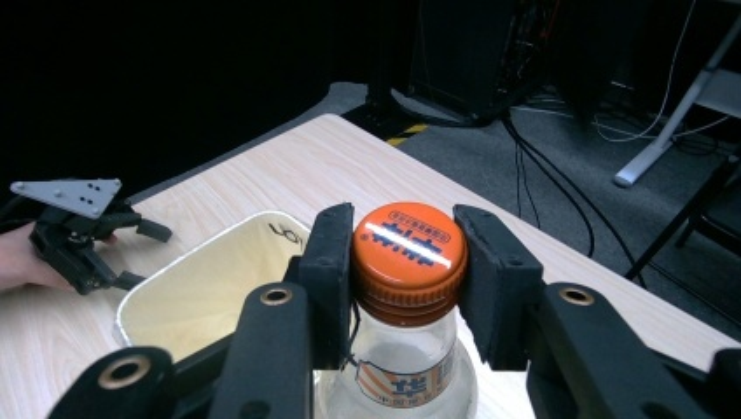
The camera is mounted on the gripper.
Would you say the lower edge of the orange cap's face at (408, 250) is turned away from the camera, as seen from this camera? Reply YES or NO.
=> NO
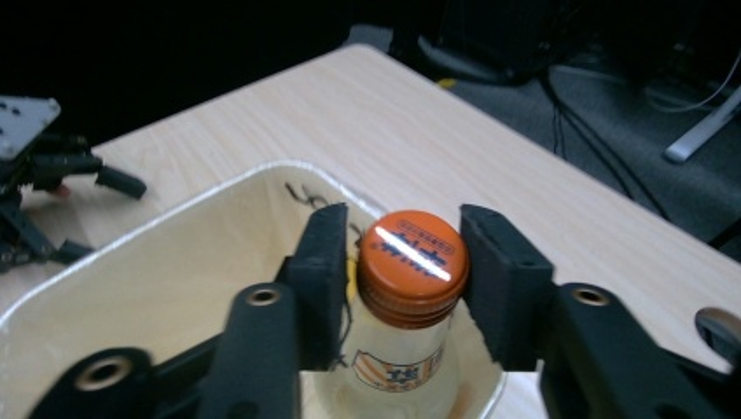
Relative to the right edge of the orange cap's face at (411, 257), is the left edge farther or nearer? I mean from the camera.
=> nearer
